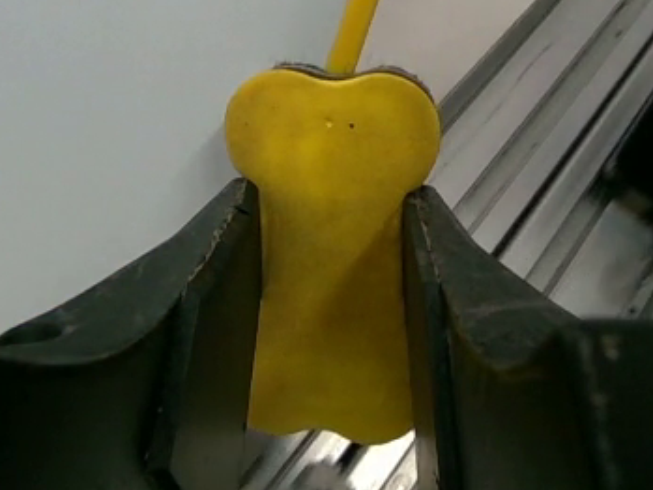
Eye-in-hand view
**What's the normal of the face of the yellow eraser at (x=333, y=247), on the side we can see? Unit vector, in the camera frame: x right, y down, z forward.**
x=-0.10, y=0.19, z=-0.98

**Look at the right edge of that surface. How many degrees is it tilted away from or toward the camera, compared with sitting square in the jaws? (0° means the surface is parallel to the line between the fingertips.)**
toward the camera by 2°

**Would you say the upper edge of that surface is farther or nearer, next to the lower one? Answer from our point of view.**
nearer

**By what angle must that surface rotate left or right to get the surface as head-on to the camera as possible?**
turn it right by 5°

